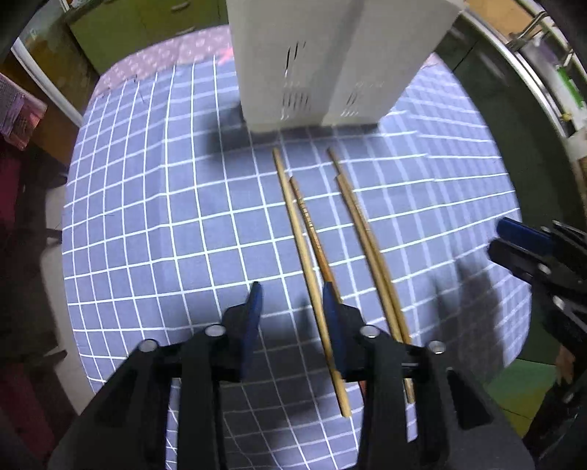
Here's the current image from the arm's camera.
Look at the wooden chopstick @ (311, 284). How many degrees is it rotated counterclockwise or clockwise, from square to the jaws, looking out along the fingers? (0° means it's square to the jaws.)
CCW by 16°
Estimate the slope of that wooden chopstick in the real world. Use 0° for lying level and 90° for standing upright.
1°
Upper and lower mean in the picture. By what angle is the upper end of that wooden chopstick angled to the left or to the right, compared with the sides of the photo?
left by 15°
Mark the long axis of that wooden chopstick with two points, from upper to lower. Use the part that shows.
(274, 148) and (345, 418)
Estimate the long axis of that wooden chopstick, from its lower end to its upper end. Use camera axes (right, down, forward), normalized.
x=-0.26, y=-0.96, z=0.13
